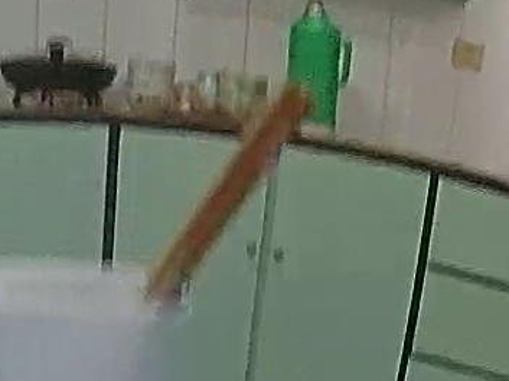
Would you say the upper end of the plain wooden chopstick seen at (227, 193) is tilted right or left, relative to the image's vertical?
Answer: Right.
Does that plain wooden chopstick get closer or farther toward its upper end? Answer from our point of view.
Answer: Closer.
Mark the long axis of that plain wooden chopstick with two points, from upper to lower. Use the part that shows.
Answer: (303, 87) and (152, 301)
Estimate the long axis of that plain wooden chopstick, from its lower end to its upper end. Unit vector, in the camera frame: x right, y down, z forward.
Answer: x=0.55, y=-0.80, z=-0.25
